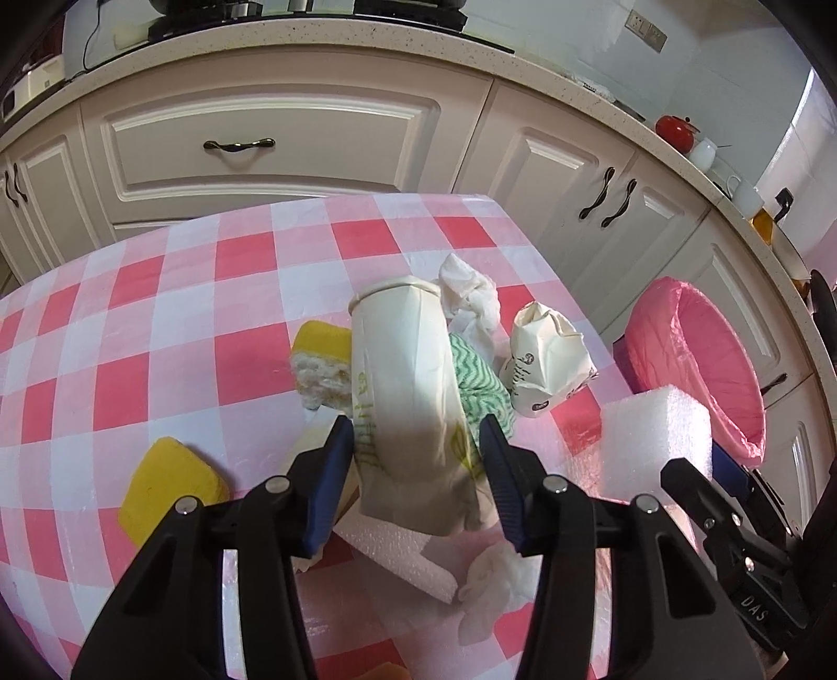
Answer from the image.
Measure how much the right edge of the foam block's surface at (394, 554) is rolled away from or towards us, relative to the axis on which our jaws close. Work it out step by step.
Normal (right, down, forward): [0.20, -0.28, -0.94]
Line between the fingertips: [1.00, 0.01, 0.02]
Result: Away by 10°
